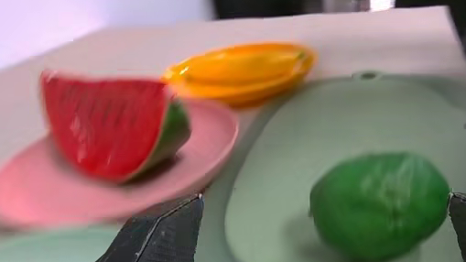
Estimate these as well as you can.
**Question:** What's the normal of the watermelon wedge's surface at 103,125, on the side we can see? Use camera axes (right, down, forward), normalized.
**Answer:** (-0.55, -0.03, -0.83)

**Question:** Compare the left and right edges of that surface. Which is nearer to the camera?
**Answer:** The right edge

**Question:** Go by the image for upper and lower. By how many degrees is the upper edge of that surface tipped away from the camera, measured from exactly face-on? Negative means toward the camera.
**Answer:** 2

